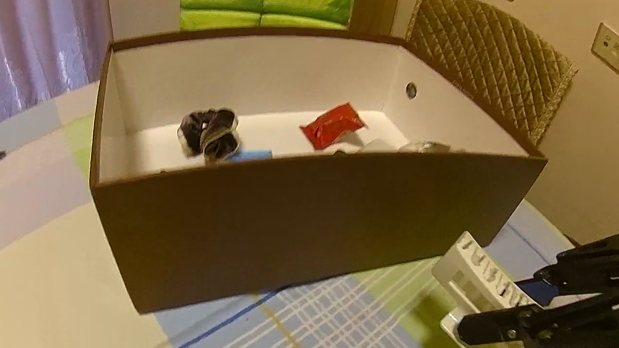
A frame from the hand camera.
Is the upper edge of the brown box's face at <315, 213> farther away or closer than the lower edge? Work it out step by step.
Normal (right, down, forward): [0.36, 0.63, -0.69]
Result: closer
